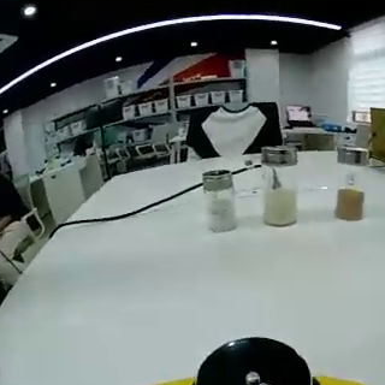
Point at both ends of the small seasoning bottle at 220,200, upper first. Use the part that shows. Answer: 217,170 and 223,231
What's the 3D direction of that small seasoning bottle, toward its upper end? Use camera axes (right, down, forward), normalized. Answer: x=-0.14, y=-0.96, z=-0.23
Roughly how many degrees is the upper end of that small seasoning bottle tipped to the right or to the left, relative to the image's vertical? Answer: To the left by 5°.
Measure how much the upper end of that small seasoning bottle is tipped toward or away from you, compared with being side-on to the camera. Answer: Toward me by 16°.
